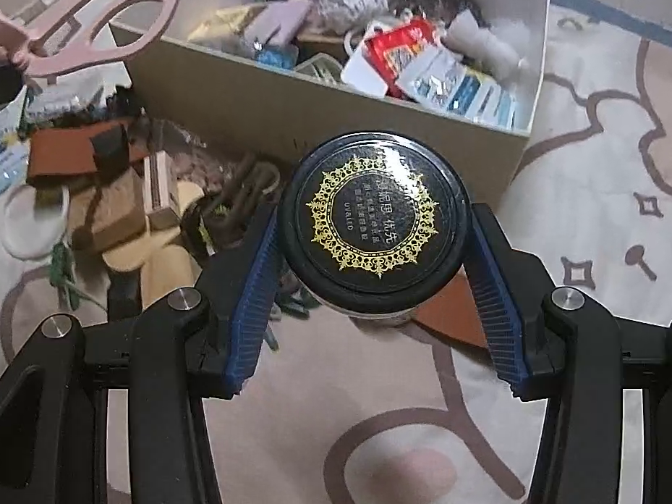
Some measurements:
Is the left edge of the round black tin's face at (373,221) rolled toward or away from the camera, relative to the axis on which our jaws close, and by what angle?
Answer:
3 degrees toward
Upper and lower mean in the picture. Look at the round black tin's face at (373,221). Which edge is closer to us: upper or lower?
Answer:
lower
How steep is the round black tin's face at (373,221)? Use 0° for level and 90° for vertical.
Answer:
11 degrees
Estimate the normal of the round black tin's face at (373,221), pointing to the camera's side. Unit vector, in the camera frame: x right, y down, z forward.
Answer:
[-0.03, -0.23, -0.97]
